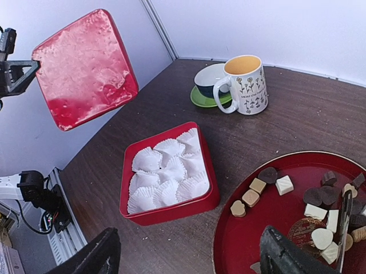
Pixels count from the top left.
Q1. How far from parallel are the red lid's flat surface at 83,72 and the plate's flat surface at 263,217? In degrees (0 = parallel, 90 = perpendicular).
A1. 66°

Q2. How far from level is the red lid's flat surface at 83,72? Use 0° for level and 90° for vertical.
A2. 67°

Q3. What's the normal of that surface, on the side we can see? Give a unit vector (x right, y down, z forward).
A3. x=0.09, y=0.32, z=-0.94

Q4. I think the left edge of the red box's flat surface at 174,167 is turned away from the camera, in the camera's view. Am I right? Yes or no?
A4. yes

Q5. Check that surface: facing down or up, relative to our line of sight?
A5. up

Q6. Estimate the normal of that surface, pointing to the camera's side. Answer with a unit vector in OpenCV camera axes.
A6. x=-0.36, y=-0.58, z=-0.73

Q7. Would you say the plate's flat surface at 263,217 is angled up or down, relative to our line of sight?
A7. up

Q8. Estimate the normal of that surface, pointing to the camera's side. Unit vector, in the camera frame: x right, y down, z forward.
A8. x=-0.37, y=-0.62, z=-0.69

